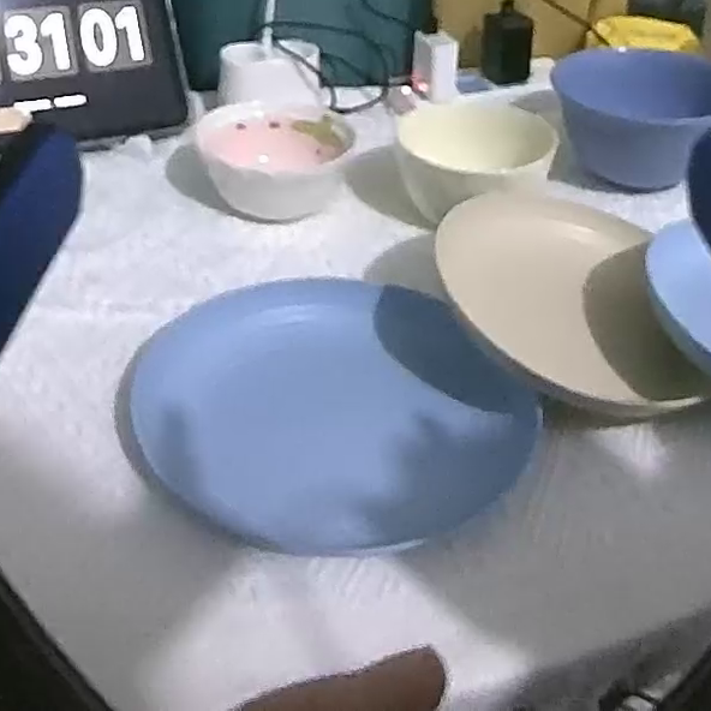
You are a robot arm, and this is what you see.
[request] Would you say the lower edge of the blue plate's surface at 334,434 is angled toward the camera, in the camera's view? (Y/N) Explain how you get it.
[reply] Normal (right, down, forward): (0.05, -0.71, -0.70)
Result: Y
